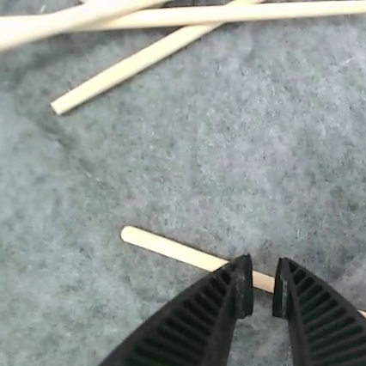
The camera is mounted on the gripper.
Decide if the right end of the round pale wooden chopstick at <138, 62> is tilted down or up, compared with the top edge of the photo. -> Up
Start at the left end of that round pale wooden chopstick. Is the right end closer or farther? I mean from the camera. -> Farther
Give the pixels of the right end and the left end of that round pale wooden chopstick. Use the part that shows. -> <218, 18> and <53, 109>
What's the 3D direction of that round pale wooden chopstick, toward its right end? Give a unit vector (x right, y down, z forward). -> x=0.79, y=-0.58, z=0.20
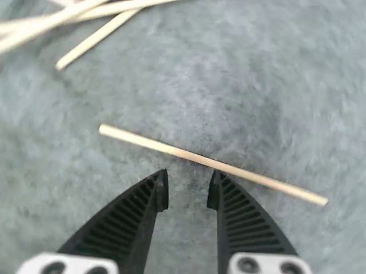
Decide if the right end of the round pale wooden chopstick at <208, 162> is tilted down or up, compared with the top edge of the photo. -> Down
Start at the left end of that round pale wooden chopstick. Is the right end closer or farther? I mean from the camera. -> Farther
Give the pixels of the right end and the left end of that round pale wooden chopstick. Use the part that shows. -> <327, 201> and <99, 127>
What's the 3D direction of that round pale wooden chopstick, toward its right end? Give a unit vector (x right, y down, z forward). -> x=0.92, y=0.32, z=0.24
